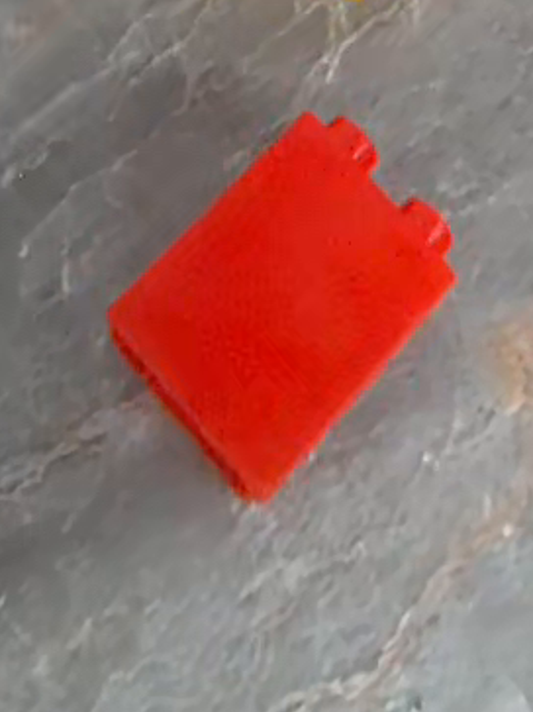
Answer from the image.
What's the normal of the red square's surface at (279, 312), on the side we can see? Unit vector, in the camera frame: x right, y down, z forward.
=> x=0.08, y=-0.08, z=-0.99
